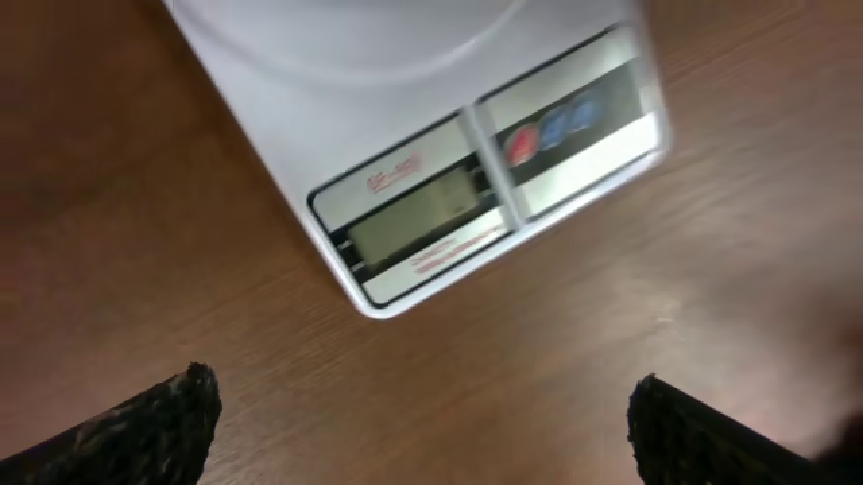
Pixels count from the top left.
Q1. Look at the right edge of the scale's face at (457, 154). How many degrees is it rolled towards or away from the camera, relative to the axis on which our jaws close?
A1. 13 degrees away from the camera

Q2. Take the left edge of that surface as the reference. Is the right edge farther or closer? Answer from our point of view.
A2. farther

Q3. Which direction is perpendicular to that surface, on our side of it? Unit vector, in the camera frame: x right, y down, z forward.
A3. (0.22, 0.26, -0.94)

